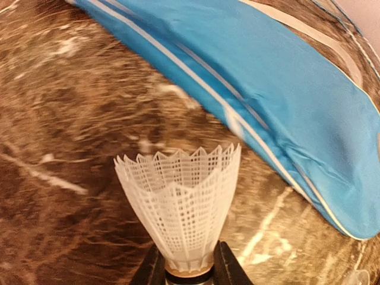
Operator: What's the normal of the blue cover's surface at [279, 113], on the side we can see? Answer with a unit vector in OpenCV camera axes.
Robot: [0.30, -0.27, -0.92]
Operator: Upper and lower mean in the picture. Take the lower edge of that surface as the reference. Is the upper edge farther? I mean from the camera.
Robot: Yes
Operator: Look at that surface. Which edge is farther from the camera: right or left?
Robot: Right
